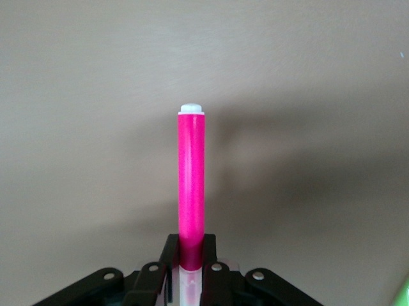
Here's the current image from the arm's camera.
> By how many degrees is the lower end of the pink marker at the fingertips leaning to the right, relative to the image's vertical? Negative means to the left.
0
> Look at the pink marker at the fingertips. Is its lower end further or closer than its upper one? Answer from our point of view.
further
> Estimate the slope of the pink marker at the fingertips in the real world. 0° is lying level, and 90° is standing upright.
8°
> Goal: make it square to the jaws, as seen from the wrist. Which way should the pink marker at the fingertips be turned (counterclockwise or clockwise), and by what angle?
turn it counterclockwise by 2°
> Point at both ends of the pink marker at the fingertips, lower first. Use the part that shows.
(192,270) and (191,104)
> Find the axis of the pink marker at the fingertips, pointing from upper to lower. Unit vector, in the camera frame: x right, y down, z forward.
(-0.01, 0.99, 0.15)
